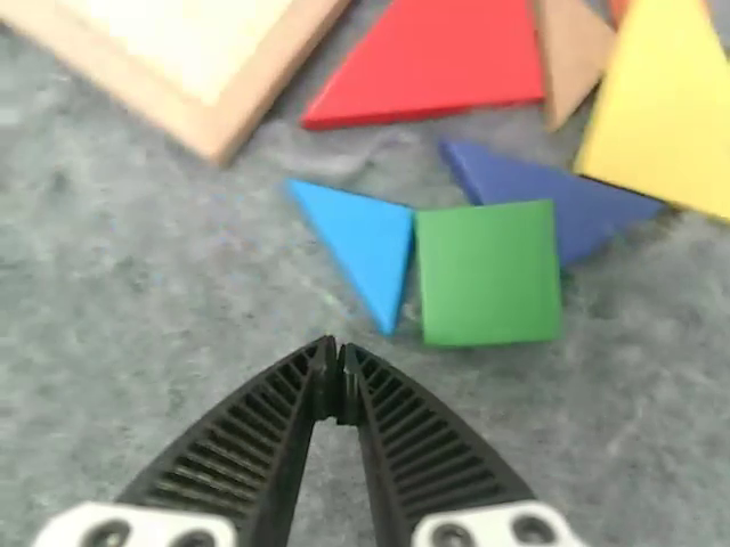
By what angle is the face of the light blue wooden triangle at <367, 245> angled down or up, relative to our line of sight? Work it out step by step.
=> Normal (right, down, forward): x=0.08, y=-0.09, z=-0.99
Result: up by 8°
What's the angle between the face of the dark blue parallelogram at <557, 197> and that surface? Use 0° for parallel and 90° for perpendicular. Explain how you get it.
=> Normal (right, down, forward): x=0.09, y=-0.04, z=-0.99
Other normal: x=0.08, y=-0.09, z=-0.99
Result: 3°
